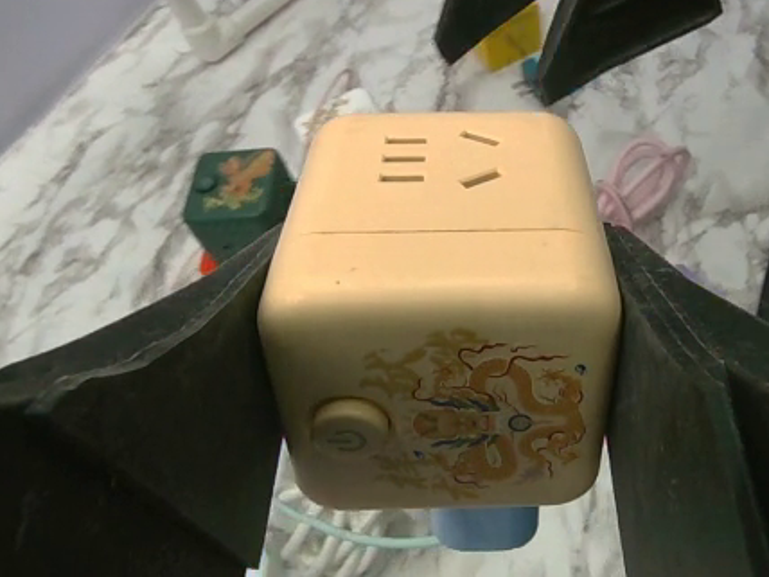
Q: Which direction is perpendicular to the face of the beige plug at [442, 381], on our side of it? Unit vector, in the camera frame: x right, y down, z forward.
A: [-0.11, 0.63, -0.77]
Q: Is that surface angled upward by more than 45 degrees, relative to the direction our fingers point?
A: Nope.
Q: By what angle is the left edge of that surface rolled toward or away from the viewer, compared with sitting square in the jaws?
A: 1 degree toward.
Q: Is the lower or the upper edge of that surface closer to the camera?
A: Upper.
